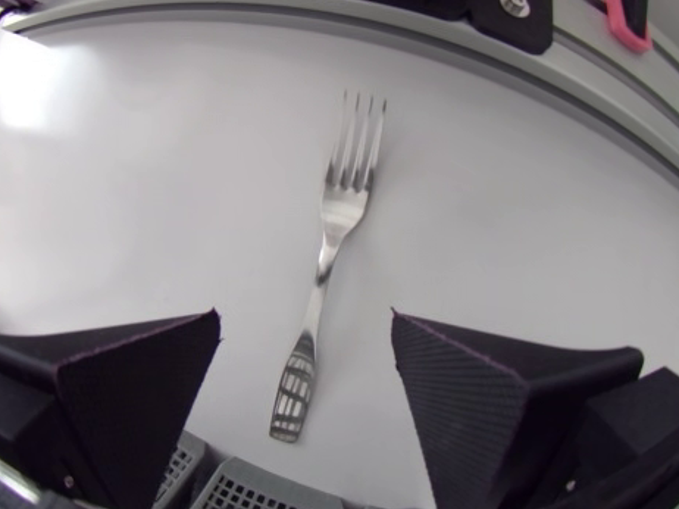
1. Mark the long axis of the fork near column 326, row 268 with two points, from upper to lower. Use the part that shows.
column 368, row 95 and column 281, row 441
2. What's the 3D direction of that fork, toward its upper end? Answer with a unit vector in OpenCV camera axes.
(0.24, -0.96, -0.14)
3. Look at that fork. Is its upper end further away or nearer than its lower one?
nearer
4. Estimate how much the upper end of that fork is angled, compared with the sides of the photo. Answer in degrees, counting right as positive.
14
